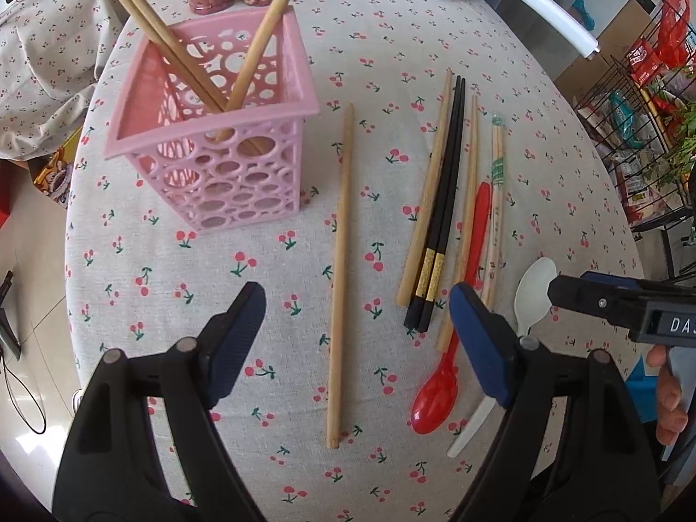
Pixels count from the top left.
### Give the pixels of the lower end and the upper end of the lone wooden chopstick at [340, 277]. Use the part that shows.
[332, 448] and [350, 103]

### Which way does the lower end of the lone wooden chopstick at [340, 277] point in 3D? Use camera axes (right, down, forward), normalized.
[-0.05, 0.97, -0.24]

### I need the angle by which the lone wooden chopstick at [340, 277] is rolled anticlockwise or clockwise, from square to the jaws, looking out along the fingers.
Clockwise by 3 deg.

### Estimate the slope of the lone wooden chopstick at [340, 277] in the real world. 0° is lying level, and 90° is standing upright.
2 deg.

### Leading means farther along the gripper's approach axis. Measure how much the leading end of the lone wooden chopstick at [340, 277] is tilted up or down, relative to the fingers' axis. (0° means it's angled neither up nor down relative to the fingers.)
Up by 51 deg.

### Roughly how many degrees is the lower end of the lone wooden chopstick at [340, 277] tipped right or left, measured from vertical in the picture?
Left by 3 deg.

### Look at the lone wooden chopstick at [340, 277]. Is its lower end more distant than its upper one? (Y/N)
N

